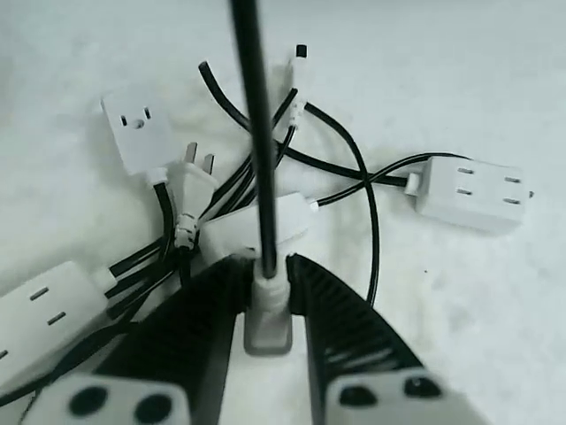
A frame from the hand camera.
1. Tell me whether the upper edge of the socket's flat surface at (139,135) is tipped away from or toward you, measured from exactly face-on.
Away
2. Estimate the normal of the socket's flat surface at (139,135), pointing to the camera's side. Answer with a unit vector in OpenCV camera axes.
[0.06, -0.42, -0.91]
